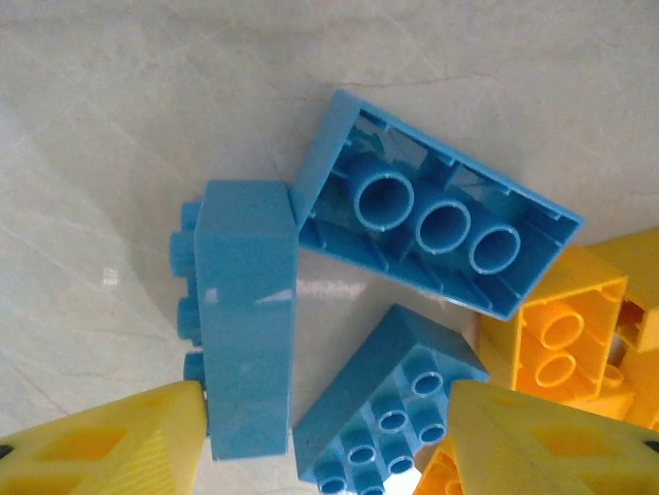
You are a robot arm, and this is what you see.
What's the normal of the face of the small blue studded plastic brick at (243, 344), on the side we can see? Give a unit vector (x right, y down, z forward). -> [0.18, 0.47, -0.86]
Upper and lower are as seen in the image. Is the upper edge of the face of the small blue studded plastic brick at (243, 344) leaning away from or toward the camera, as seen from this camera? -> toward
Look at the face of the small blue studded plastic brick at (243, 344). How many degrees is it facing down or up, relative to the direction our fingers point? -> down by 3 deg
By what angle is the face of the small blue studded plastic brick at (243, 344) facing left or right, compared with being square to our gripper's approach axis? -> right by 9 deg
